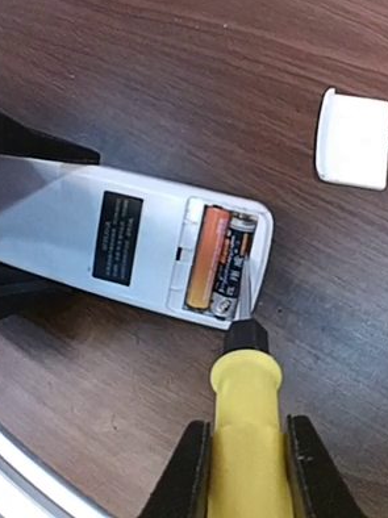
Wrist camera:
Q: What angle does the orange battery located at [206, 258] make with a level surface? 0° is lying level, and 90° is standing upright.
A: 25 degrees.
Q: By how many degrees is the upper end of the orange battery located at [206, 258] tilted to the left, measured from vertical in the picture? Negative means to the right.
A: -14
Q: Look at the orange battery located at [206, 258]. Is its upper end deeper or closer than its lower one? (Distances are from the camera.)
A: Closer.
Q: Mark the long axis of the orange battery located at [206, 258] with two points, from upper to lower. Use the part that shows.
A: [219, 207] and [194, 309]
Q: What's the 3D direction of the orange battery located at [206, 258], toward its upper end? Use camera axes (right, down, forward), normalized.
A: (0.23, -0.94, -0.26)
